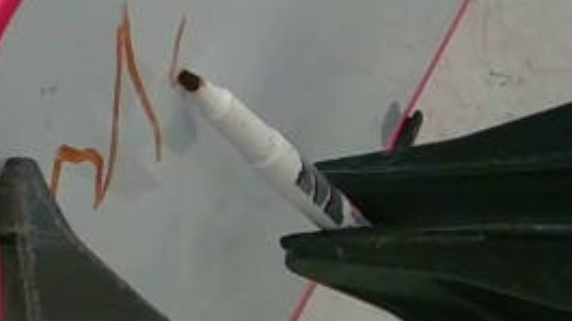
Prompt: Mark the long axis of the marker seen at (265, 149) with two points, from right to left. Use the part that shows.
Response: (358, 232) and (178, 71)

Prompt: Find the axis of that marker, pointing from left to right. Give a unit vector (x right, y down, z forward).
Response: [0.54, 0.50, 0.68]

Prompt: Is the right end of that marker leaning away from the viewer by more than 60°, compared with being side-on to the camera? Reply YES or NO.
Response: NO

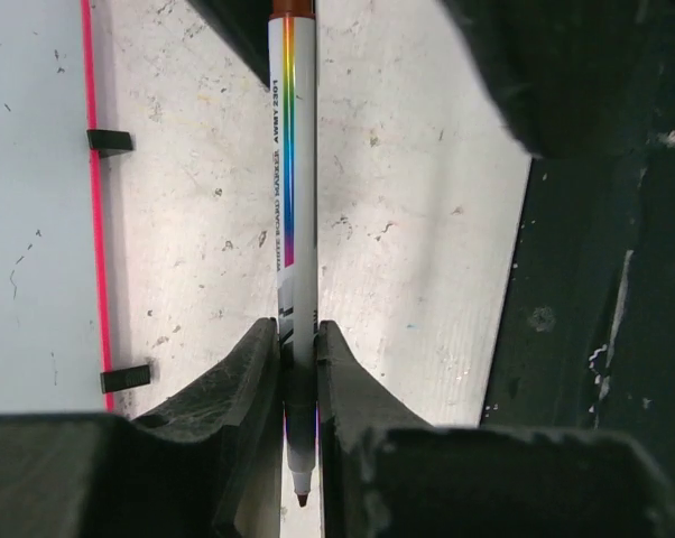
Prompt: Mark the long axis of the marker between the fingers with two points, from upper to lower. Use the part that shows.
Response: (291, 0) and (302, 506)

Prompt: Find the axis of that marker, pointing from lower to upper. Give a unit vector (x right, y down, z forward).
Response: [0.00, -0.98, -0.22]

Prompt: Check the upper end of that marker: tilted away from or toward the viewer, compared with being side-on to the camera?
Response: Toward.

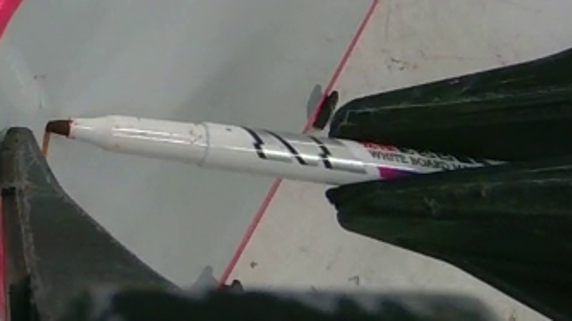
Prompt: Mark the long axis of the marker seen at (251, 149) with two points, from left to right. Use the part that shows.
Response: (47, 127) and (494, 176)

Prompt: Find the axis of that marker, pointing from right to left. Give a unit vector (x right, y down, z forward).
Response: [-0.93, -0.09, -0.36]

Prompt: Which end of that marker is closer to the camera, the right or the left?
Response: Left.

